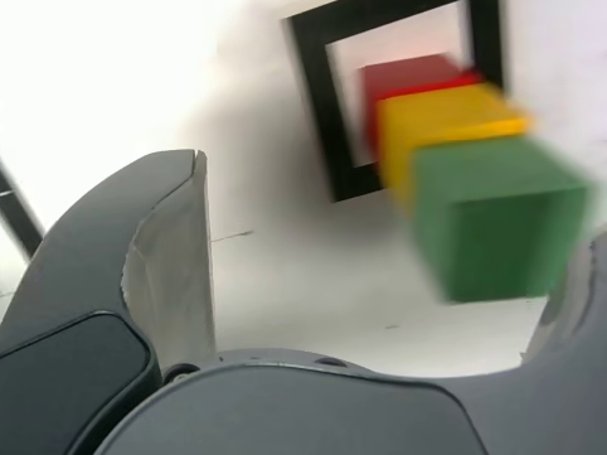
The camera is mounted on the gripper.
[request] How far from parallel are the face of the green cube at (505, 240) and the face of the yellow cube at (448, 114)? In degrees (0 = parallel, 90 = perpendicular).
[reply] 87 degrees
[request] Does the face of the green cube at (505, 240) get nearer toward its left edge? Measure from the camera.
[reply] Yes
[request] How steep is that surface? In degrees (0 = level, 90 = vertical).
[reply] 4 degrees
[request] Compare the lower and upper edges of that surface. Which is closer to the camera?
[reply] Upper
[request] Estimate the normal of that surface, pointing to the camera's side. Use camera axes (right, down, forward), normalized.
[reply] x=0.09, y=0.52, z=-0.85
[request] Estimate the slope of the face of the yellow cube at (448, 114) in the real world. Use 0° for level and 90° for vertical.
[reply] 90 degrees
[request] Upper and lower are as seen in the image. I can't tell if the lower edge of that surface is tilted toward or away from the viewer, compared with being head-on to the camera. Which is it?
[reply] Toward
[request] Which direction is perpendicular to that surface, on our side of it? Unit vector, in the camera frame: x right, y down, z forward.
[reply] x=-0.13, y=-0.81, z=-0.57
